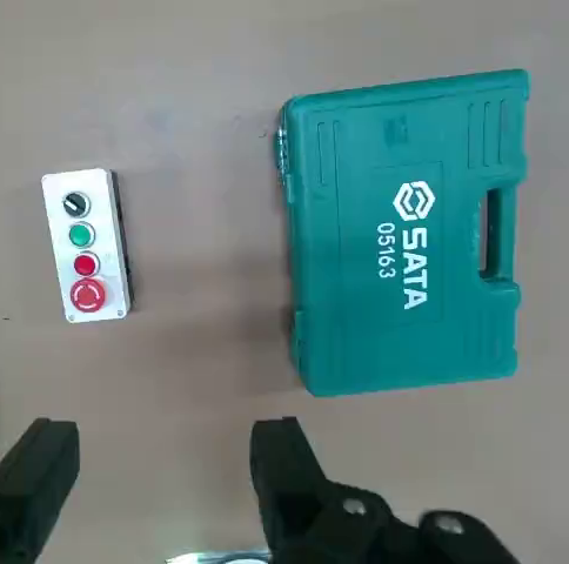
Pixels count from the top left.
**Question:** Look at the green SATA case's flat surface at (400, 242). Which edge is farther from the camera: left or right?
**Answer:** Right.

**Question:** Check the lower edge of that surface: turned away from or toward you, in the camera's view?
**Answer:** Away.

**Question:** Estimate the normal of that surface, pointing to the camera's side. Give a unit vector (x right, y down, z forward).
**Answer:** [0.18, 0.21, -0.96]

